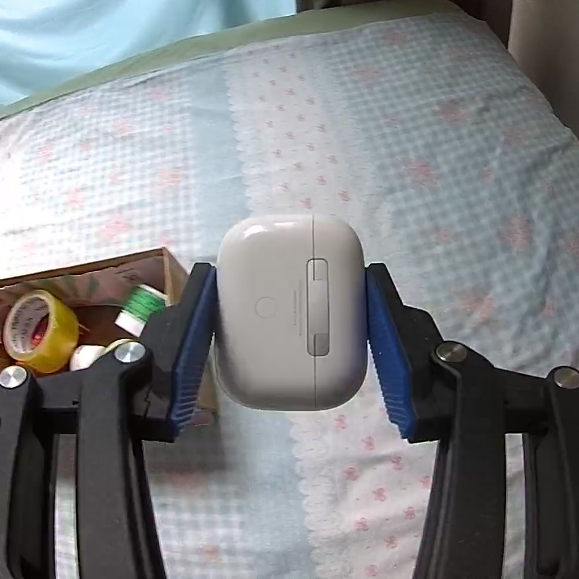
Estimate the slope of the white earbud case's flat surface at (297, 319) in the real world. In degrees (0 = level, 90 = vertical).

16 degrees

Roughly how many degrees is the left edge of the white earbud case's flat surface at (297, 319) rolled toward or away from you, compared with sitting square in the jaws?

away by 3 degrees

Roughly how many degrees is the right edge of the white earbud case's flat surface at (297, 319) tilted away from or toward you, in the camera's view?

toward by 2 degrees

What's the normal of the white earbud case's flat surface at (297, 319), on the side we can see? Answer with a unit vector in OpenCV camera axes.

[-0.05, -0.08, -1.00]

